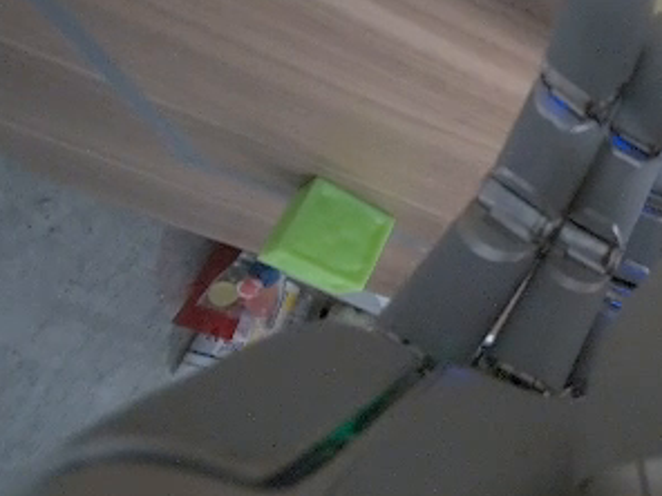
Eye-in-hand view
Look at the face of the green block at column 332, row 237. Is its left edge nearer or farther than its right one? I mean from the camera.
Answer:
nearer
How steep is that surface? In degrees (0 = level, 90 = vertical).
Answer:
89 deg
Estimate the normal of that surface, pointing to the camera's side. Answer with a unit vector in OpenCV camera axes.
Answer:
x=0.25, y=-0.10, z=-0.96
